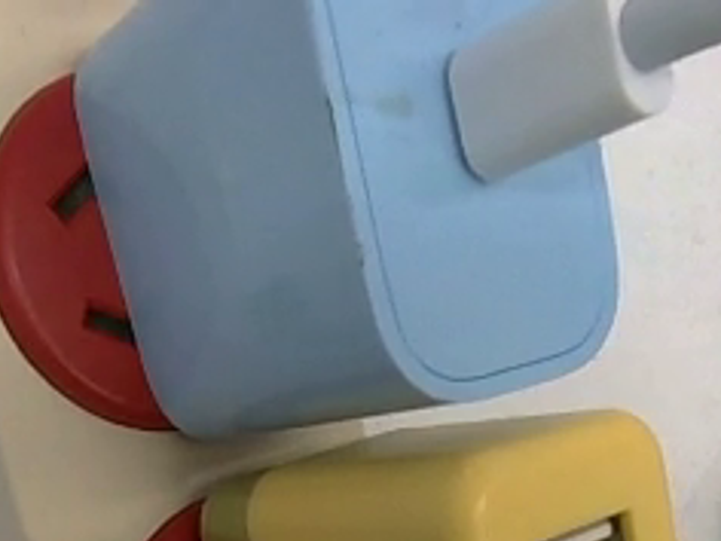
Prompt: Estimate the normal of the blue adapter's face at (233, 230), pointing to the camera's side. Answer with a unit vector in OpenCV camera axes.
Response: x=-0.70, y=0.12, z=-0.71

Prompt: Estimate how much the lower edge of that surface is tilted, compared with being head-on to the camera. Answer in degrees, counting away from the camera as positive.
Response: 10

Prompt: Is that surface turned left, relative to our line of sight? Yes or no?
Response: Yes

